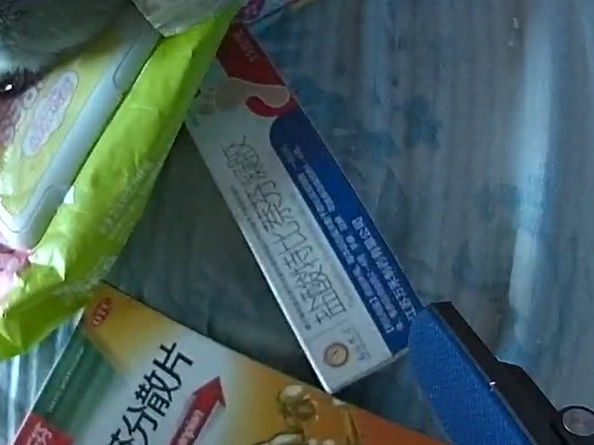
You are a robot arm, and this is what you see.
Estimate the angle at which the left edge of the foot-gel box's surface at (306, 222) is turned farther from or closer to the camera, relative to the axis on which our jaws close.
farther by 13°
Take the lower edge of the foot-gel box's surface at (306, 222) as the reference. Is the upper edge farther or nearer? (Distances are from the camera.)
farther
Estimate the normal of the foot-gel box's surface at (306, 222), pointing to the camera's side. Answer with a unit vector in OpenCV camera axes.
[-0.04, -0.23, -0.97]
